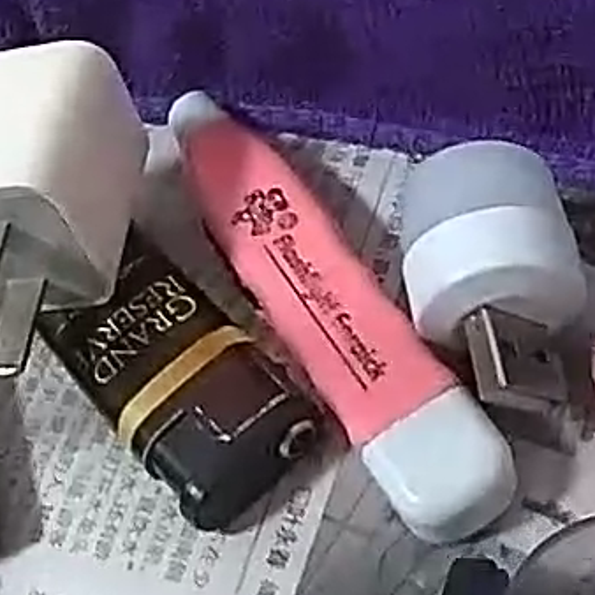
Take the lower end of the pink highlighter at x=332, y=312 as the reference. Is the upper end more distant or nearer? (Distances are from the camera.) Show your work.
Ends: upper x=184, y=95; lower x=489, y=525
Axis, lower to upper (right, down, forward): (-0.46, -0.65, 0.60)
Result: More distant
